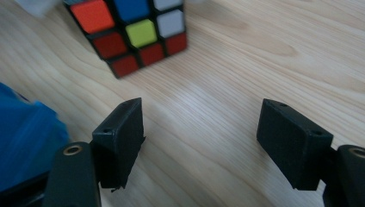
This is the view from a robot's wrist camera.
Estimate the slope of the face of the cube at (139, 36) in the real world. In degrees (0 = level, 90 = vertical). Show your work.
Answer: Normal (right, down, forward): x=0.45, y=0.73, z=-0.52
Up: x=-0.04, y=-0.46, z=-0.88
Result: 84°.
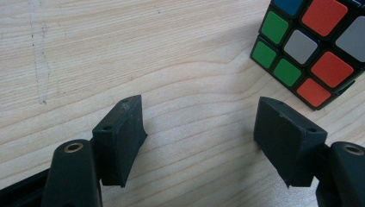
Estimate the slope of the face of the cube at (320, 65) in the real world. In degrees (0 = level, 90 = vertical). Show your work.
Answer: Normal (right, down, forward): x=-0.78, y=0.49, z=-0.39
Up: x=0.07, y=-0.46, z=-0.89
Result: 86°.
